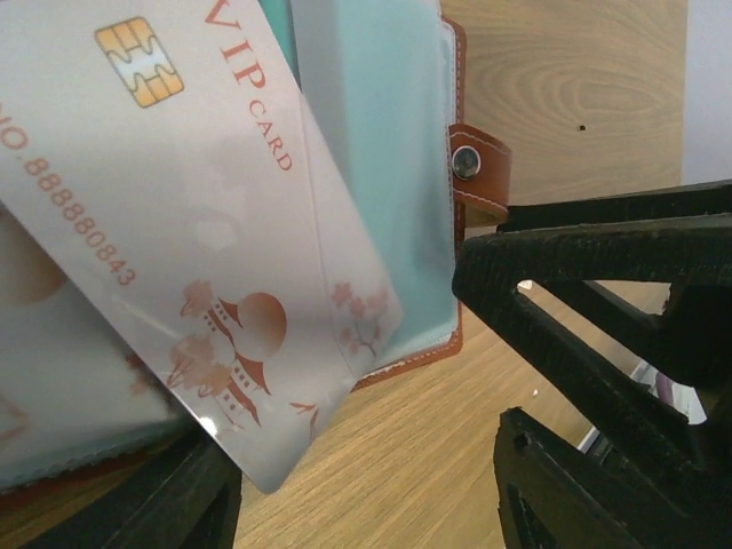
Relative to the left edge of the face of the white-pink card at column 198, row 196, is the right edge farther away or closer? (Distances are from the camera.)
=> Farther away
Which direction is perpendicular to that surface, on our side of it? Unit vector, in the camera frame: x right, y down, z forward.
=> (0.73, 0.05, -0.69)
